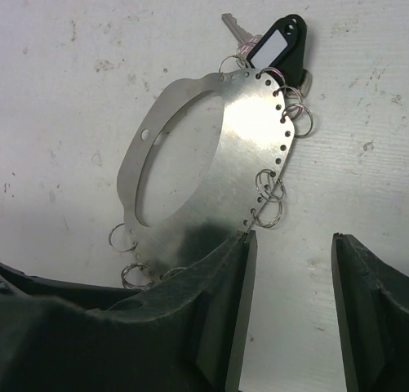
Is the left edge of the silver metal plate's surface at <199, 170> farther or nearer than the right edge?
Farther

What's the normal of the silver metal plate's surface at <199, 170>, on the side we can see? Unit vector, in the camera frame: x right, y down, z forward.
[-0.57, -0.05, -0.82]

